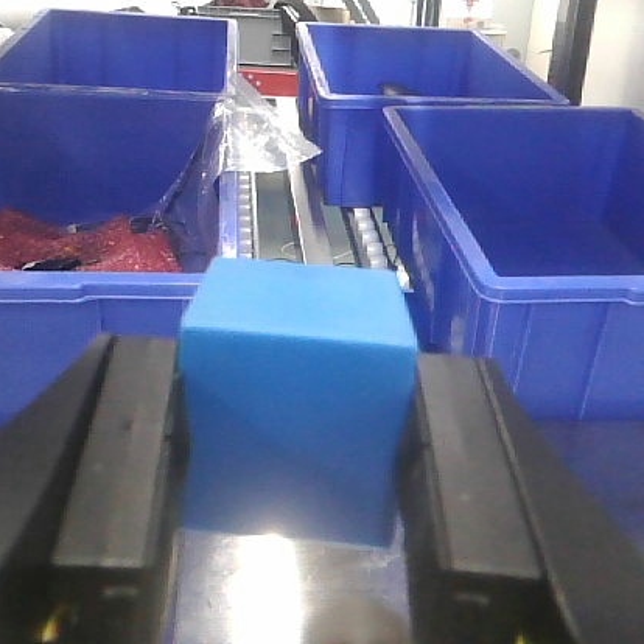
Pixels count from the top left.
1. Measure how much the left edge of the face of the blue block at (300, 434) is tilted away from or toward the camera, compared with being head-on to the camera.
away by 2°
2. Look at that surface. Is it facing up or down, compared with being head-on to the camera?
down
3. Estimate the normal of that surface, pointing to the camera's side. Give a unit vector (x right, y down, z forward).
[0.00, 0.57, -0.82]
